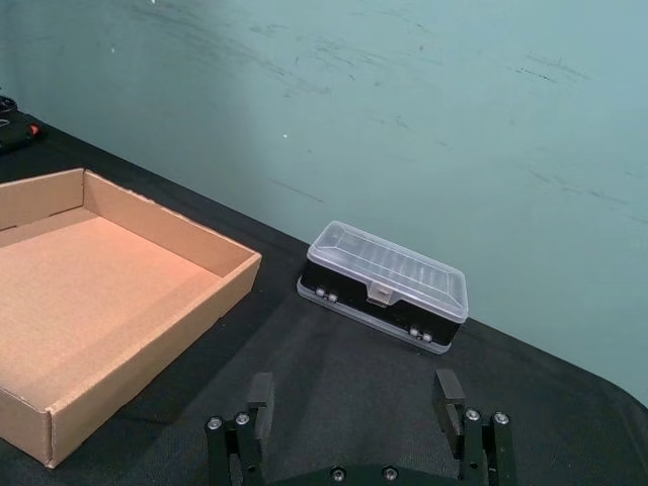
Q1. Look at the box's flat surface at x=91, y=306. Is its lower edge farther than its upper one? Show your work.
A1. Normal (right, down, forward): [0.31, -0.84, -0.44]
Result: no

